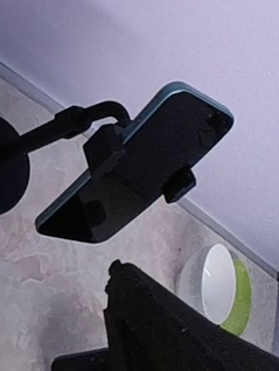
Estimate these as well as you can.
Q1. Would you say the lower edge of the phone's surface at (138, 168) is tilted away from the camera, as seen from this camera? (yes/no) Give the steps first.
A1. Normal (right, down, forward): x=0.33, y=0.78, z=-0.53
Result: yes

